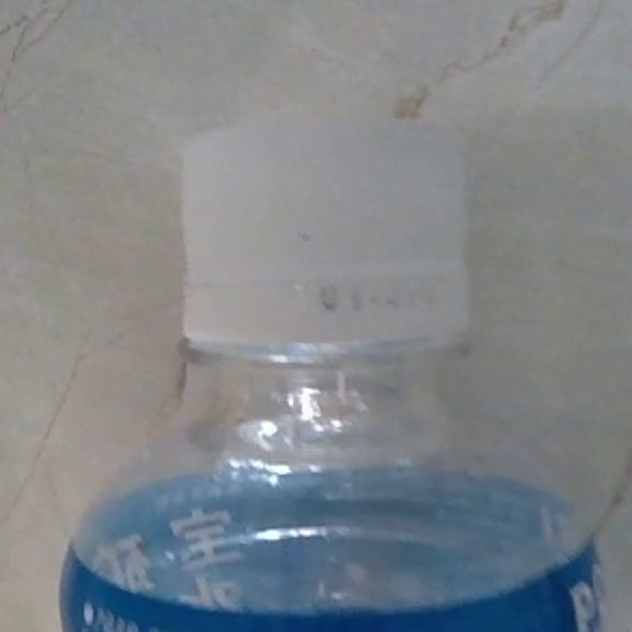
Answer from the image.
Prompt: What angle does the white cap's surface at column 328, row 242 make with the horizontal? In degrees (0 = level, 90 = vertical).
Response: 1 degree

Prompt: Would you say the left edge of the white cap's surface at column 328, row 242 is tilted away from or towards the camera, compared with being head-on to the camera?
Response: away from the camera

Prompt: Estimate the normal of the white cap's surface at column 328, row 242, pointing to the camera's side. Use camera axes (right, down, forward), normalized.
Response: (-0.24, 0.09, -0.97)

